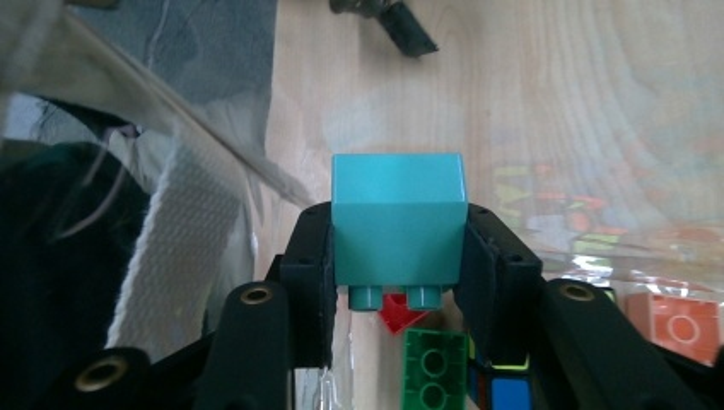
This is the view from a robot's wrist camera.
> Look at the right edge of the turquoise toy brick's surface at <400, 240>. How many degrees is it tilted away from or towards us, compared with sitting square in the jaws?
towards us by 2 deg
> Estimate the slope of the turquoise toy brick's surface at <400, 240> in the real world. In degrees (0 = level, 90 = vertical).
24 deg
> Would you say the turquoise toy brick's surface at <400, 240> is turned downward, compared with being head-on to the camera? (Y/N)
Y
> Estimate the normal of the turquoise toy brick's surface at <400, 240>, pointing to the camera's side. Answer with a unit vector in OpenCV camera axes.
x=-0.04, y=0.15, z=-0.99
